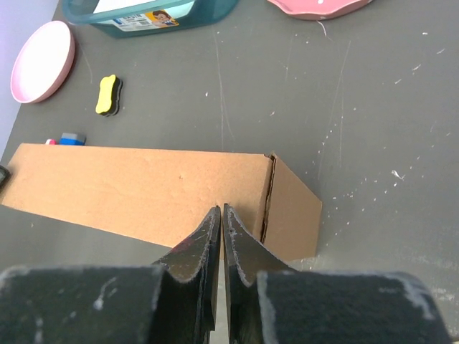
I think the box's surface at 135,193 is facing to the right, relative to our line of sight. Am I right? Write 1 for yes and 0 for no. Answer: 0
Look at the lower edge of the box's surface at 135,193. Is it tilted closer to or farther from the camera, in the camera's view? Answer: Closer
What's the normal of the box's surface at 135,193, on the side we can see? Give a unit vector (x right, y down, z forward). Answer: (-0.40, -0.34, -0.85)
